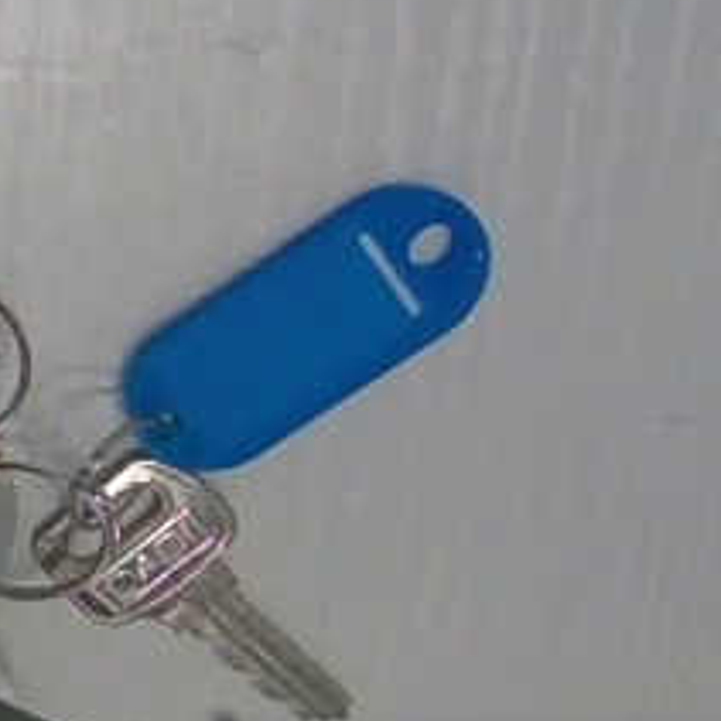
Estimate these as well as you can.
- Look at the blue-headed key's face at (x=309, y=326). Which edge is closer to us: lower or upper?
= Upper
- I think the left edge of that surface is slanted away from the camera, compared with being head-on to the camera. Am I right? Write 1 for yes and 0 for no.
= 0
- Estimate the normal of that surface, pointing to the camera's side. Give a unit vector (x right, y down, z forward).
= (0.42, 0.31, -0.85)
